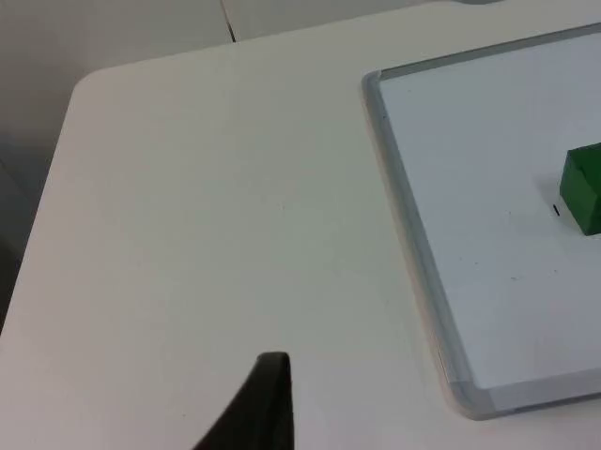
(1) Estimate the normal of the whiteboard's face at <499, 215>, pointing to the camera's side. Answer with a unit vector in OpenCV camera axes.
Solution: [-0.18, -0.65, -0.74]
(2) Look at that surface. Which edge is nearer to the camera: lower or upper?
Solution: Lower
